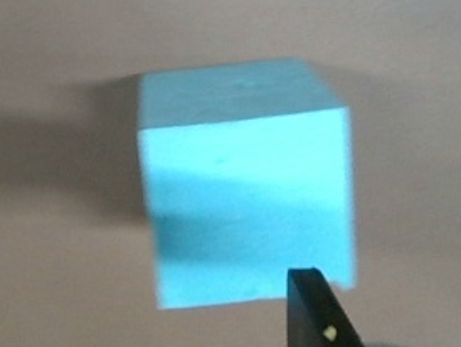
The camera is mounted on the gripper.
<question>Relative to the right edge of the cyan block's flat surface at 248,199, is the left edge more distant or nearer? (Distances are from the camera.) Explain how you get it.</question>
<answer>Normal (right, down, forward): [0.11, 0.40, -0.91]
Result: Nearer</answer>
